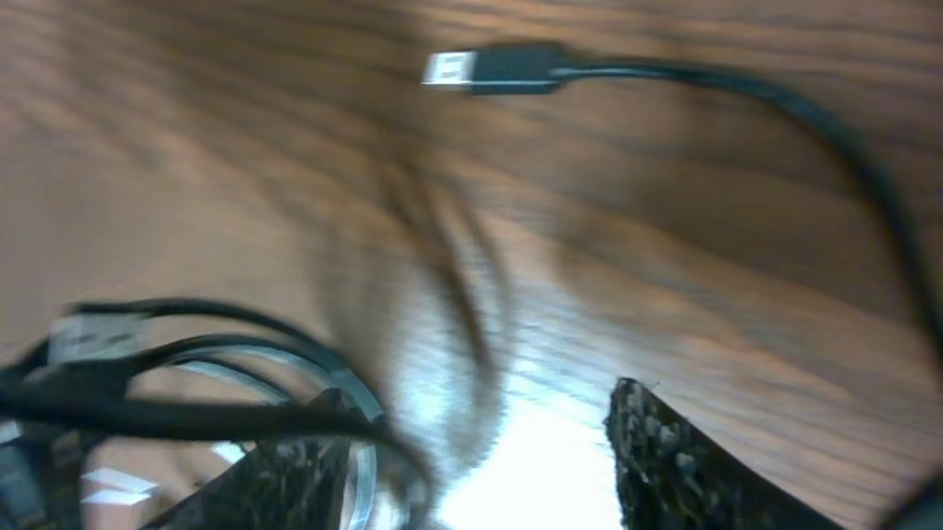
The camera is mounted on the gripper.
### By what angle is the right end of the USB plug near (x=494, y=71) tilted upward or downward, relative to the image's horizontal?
Up by 2 degrees

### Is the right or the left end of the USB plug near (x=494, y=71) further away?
Left

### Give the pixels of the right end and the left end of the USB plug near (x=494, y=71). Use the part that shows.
(x=566, y=69) and (x=423, y=73)

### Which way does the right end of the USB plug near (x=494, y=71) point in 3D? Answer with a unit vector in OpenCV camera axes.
[0.92, 0.13, -0.38]

